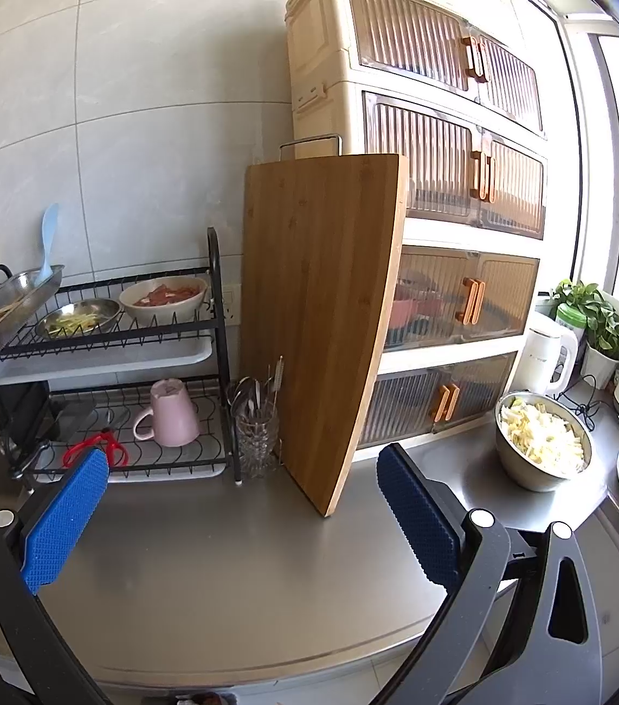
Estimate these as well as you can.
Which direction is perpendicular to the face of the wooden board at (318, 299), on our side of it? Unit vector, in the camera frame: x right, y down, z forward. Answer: x=-0.83, y=0.14, z=-0.54
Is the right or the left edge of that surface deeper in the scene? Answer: the left edge
